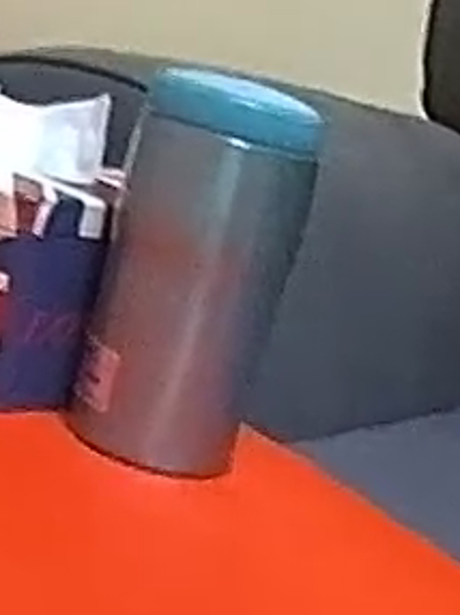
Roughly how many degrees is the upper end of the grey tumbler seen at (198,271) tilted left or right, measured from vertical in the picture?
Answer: 16° right
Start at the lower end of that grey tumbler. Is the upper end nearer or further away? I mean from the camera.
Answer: nearer
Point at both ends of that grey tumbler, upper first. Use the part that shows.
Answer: (251,80) and (142,465)
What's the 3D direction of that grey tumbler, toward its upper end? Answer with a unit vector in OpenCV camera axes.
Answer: x=0.29, y=-0.93, z=-0.21
